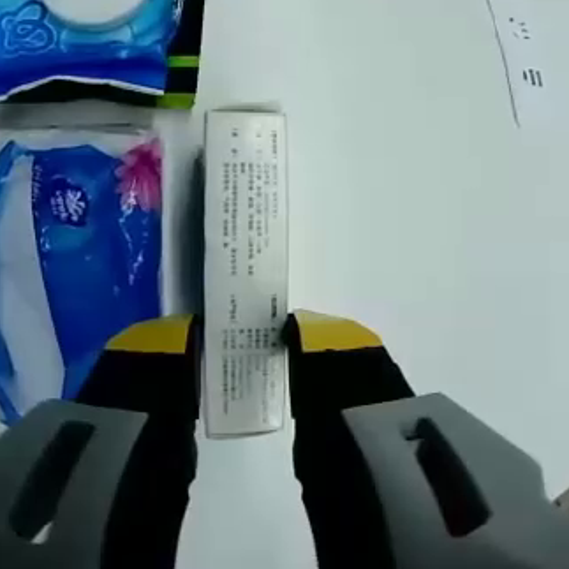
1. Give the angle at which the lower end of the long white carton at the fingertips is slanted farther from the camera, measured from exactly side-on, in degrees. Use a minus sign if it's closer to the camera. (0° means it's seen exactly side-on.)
-3
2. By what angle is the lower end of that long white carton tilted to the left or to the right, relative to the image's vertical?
0 degrees
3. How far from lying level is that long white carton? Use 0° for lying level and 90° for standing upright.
11 degrees
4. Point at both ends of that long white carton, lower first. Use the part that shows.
(244,436) and (246,111)
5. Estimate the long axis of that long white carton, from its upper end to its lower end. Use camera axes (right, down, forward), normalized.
x=0.01, y=1.00, z=-0.02
